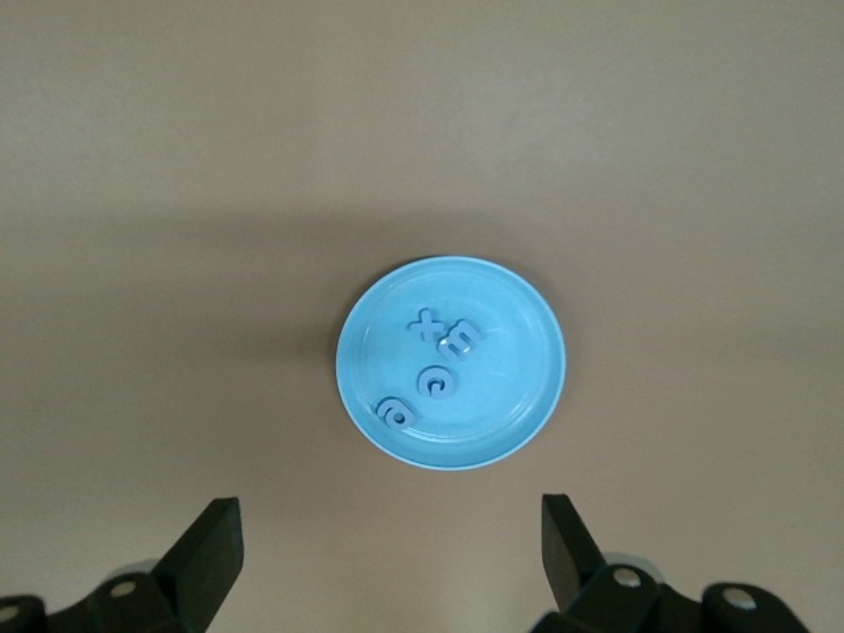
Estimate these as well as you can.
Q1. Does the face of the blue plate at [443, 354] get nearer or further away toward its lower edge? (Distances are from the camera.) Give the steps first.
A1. Normal (right, down, forward): [0.01, 0.28, -0.96]
Result: further away

